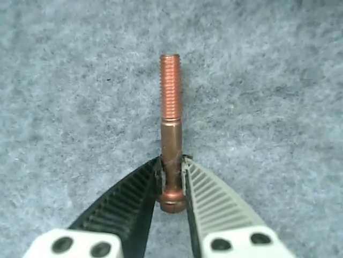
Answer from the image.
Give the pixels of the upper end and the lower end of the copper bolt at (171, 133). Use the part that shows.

(170, 54) and (172, 212)

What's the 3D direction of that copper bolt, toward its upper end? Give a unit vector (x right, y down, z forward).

(-0.02, -0.96, -0.27)

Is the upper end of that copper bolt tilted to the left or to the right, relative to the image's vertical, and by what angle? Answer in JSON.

{"direction": "left", "degrees": 1}

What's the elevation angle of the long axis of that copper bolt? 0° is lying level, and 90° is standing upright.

1°

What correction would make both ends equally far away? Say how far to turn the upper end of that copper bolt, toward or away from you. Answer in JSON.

{"turn": "away", "degrees": 19}

